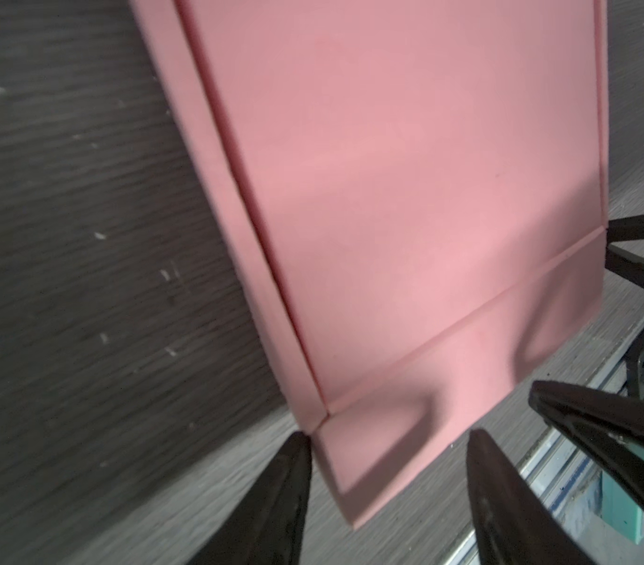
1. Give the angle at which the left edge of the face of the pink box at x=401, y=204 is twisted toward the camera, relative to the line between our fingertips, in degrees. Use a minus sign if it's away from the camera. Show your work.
Normal (right, down, forward): [0.37, 0.19, -0.91]
Line between the fingertips: [0.98, 0.00, -0.19]
Result: 32
